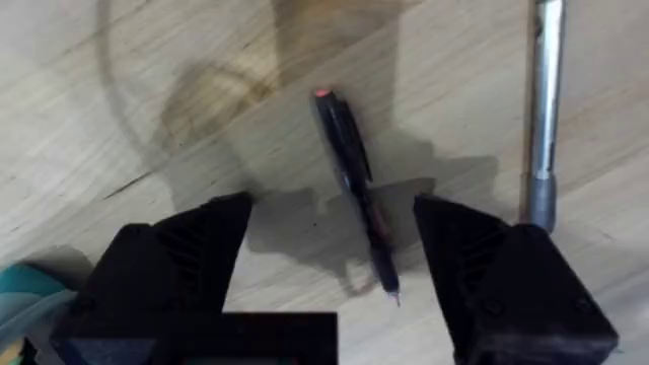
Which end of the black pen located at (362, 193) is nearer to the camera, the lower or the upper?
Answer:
upper
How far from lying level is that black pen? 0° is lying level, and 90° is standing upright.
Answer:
0°
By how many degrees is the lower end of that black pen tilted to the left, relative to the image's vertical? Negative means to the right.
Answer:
-18
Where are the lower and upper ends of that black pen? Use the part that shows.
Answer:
(398, 305) and (328, 86)
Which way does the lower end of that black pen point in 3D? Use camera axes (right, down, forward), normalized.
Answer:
x=0.31, y=0.85, z=0.42
